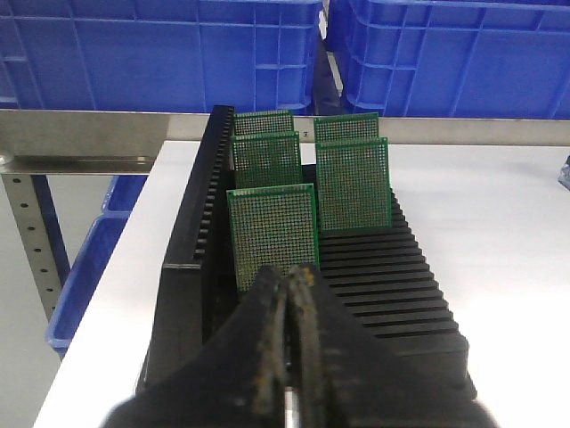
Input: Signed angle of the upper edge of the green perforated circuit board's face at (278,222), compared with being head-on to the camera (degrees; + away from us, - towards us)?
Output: -17
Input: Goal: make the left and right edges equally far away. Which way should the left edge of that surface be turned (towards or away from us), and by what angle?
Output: turn it towards us by 1 degree
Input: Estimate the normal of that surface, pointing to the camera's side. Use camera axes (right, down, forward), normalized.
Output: [0.00, 0.27, -0.96]
